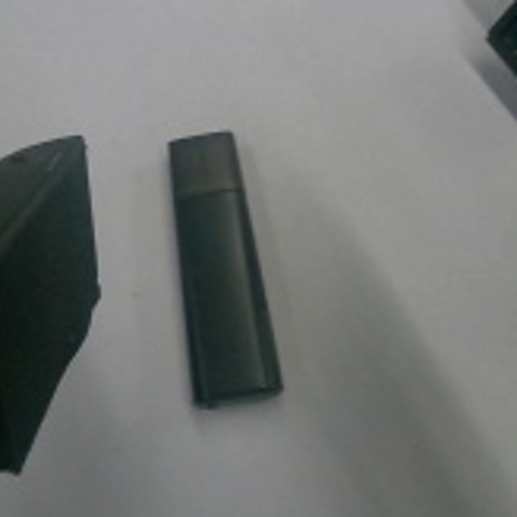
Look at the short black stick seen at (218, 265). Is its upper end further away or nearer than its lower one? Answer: further away
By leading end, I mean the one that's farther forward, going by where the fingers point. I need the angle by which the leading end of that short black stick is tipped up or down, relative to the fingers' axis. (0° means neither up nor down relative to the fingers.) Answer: 48 degrees up
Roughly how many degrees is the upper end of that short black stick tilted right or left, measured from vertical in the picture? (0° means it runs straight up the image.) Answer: 9 degrees left
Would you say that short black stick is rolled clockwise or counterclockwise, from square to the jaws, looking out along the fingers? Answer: counterclockwise
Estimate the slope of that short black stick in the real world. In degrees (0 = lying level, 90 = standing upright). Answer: 0 degrees
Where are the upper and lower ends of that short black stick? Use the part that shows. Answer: (197, 135) and (240, 400)
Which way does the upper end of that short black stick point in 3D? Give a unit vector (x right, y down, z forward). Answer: x=-0.17, y=-0.93, z=0.33
